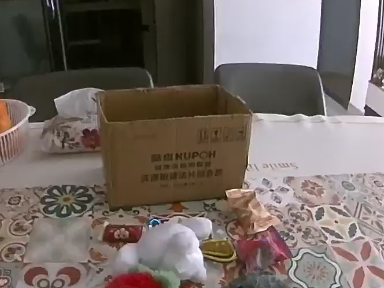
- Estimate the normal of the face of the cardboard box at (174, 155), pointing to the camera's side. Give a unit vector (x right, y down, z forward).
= x=0.28, y=0.47, z=-0.84
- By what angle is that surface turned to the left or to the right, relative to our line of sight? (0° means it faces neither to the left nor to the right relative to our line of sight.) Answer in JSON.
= {"direction": "right", "degrees": 16}
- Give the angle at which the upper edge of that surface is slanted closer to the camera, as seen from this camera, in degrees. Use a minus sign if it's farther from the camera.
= 31
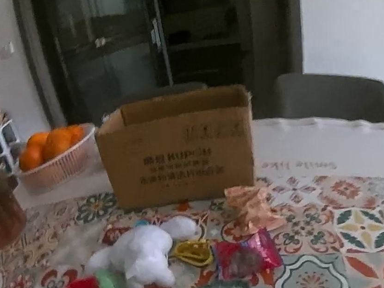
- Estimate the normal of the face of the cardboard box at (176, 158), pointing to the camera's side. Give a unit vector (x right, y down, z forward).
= x=-0.07, y=0.43, z=-0.90
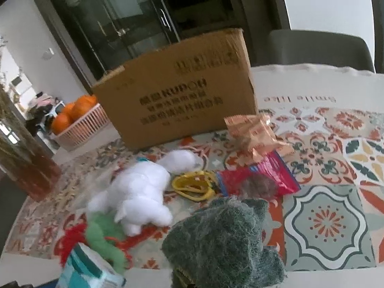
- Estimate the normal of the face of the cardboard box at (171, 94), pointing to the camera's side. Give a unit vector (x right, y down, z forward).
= x=-0.10, y=0.60, z=-0.79
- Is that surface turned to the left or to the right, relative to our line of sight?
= left
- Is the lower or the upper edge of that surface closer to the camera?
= upper
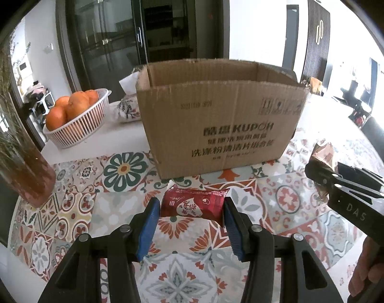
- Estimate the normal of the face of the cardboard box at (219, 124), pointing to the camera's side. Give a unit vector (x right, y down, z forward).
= x=0.18, y=0.69, z=-0.70
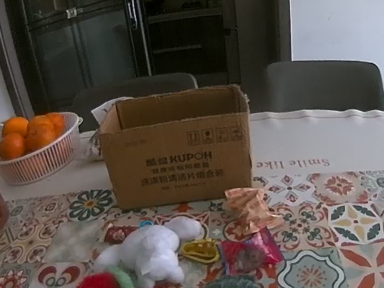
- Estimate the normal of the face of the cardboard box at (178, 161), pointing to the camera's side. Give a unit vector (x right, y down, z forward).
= x=0.00, y=0.47, z=-0.88
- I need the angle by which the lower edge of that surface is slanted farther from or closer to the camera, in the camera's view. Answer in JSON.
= {"direction": "farther", "degrees": 31}
